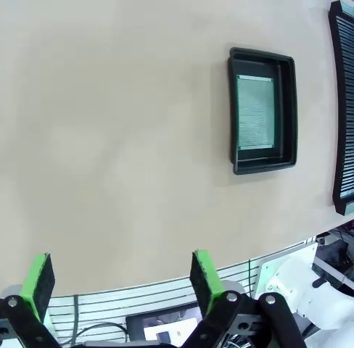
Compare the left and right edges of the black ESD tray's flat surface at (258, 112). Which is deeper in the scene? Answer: Right
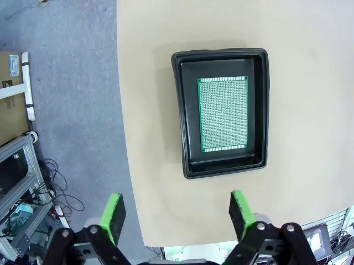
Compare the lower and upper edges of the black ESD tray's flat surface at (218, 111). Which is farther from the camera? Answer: Lower
